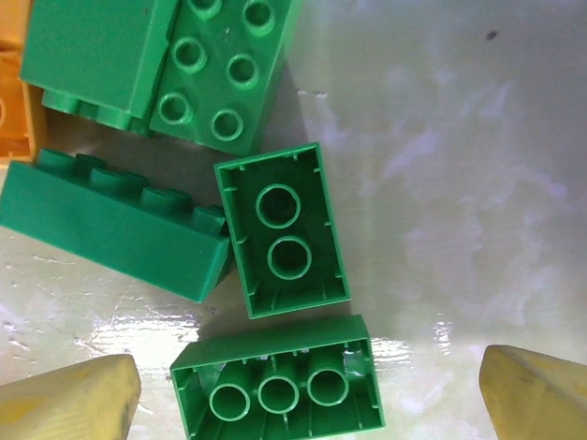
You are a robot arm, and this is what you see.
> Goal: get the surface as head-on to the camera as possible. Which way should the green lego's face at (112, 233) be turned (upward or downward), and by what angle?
turn it up by 7°
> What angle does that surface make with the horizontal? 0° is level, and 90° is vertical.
1°
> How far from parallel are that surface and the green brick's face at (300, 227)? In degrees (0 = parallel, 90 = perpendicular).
3°
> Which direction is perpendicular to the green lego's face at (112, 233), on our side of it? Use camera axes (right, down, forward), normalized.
x=-0.04, y=0.08, z=-1.00
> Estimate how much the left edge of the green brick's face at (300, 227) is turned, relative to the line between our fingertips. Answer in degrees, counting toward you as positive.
-2
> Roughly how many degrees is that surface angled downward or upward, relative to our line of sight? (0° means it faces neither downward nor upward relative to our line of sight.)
down by 8°
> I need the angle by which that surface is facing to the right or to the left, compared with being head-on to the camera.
left by 3°
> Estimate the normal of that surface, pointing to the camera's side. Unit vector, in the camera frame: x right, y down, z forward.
x=-0.07, y=0.12, z=-0.99
